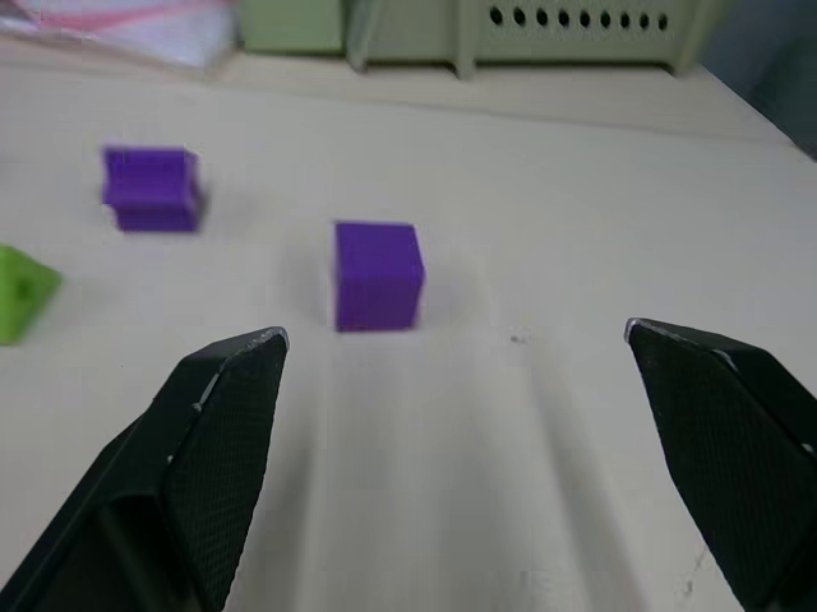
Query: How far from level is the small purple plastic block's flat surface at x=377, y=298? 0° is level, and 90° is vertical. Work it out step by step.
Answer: Normal (right, down, forward): [0.15, 0.69, -0.71]
Up: [0.11, -0.71, -0.70]
Result: 89°
